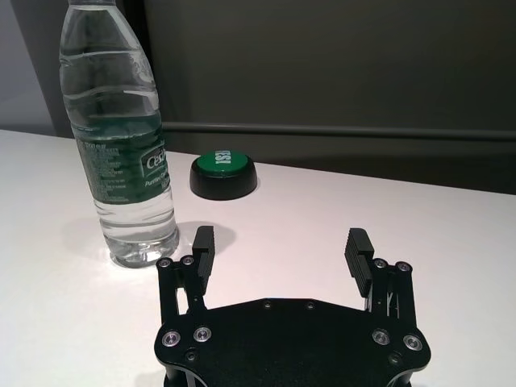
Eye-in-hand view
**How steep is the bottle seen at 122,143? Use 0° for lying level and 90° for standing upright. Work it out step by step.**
Ends: upper 89,0; lower 150,264
Axis, lower to upper (right, down, forward): x=-0.01, y=-0.87, z=-0.50
Up: x=0.01, y=-0.86, z=-0.51
Result: 89°

